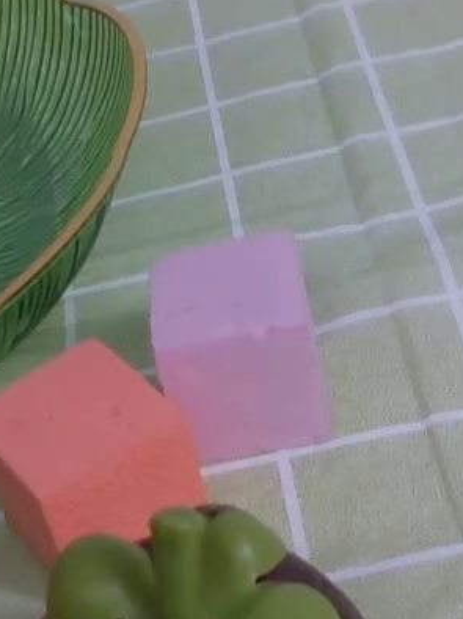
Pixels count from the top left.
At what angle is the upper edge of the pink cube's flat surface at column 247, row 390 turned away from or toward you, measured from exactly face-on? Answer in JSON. {"direction": "toward", "degrees": 40}
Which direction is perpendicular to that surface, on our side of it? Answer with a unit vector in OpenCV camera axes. (0.10, 0.60, -0.80)
